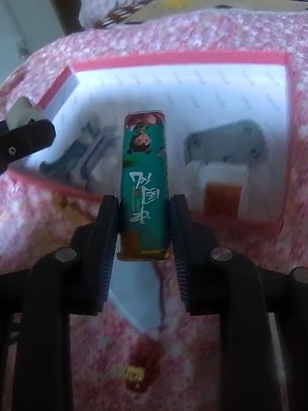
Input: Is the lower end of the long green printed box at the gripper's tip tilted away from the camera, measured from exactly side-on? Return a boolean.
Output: False
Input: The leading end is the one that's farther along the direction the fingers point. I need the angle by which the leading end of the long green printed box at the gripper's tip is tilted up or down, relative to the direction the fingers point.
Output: 39 degrees up
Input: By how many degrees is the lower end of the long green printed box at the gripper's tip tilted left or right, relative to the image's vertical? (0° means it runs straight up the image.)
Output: 0 degrees
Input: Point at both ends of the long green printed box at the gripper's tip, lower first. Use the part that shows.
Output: <145, 260> and <143, 110>
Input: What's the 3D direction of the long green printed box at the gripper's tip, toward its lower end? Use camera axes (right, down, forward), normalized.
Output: (0.02, 0.93, -0.36)
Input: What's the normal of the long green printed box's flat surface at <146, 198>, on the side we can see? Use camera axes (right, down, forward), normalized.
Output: (-0.05, -0.35, -0.93)
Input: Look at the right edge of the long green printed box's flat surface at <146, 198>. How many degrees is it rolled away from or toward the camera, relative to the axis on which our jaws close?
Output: 5 degrees toward the camera
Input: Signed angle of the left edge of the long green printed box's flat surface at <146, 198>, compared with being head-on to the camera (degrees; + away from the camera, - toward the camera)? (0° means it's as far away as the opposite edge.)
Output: 5
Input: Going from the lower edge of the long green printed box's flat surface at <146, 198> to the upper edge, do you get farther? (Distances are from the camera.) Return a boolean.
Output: True
